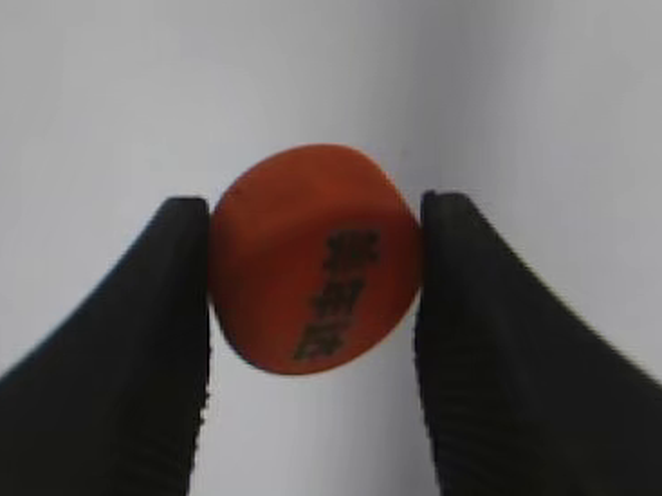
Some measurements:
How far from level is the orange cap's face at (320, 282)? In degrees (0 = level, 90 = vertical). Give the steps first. Normal (right, down, forward): [0.24, 0.59, -0.77]
Up: [0.08, 0.19, -0.98]
Result: 28°.
